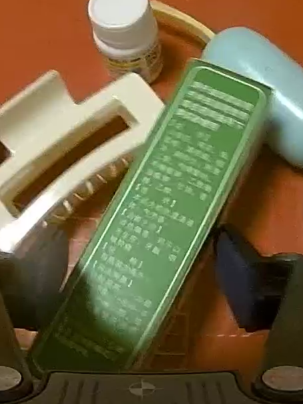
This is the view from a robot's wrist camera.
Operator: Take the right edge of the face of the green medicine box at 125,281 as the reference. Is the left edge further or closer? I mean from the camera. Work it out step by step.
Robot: Normal (right, down, forward): [-0.16, -0.24, -0.96]
Result: further
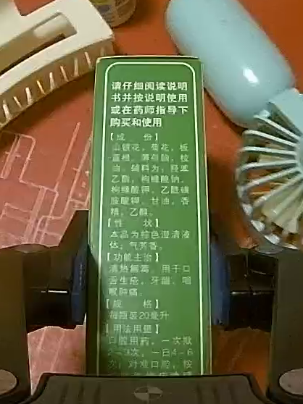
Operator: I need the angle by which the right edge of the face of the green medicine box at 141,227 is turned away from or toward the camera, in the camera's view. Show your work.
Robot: Normal (right, down, forward): [-0.04, -0.24, -0.97]
Result: toward the camera by 3 degrees
